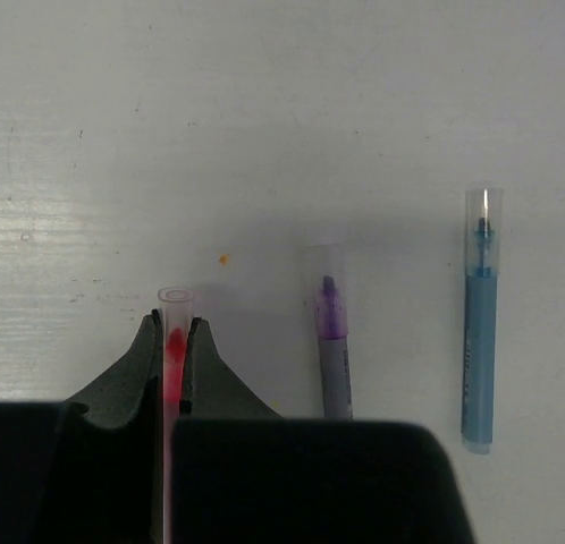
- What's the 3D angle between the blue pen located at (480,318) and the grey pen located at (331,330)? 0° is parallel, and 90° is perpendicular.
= 7 deg
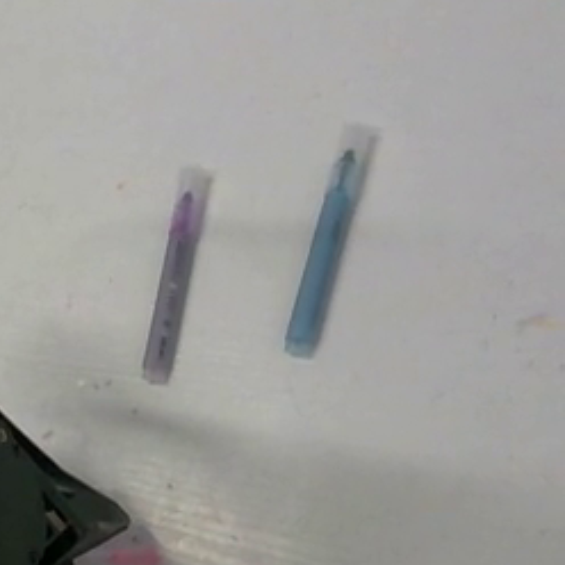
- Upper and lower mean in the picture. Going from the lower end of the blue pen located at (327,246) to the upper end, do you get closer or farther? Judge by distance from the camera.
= farther
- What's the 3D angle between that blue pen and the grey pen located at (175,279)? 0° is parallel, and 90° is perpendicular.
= 5 deg
